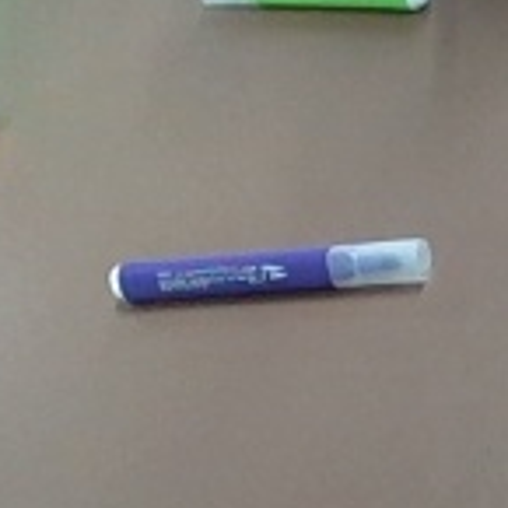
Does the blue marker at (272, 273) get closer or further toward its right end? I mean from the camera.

Closer

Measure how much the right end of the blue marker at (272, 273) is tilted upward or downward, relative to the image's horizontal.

Upward by 4°

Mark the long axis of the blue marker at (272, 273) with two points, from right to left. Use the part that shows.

(430, 260) and (110, 285)

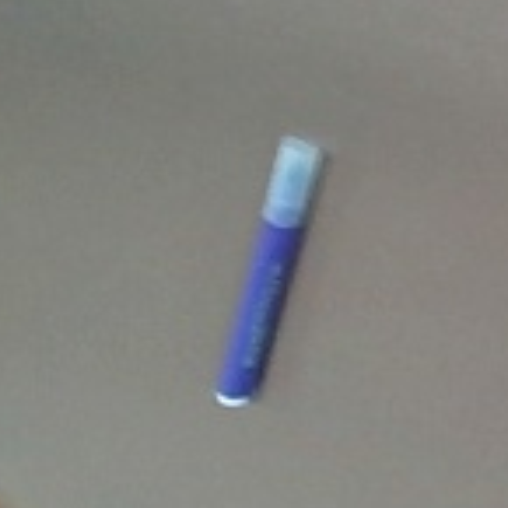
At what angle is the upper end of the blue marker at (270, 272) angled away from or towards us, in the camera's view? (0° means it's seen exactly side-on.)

Towards us by 29°

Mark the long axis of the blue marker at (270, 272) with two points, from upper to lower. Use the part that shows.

(306, 140) and (232, 406)

